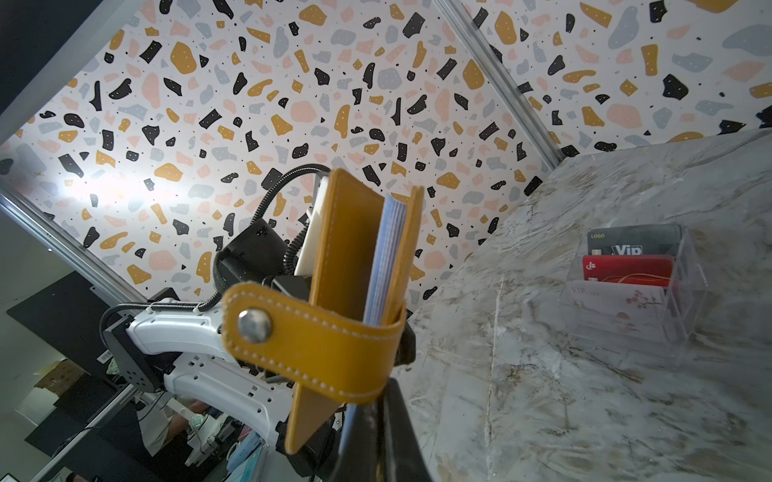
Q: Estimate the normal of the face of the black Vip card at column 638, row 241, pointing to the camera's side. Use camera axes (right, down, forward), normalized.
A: [-0.93, -0.05, -0.36]
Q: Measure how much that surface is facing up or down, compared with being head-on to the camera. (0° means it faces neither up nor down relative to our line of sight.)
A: 3 degrees up.
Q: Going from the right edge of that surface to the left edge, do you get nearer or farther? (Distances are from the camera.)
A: Farther.
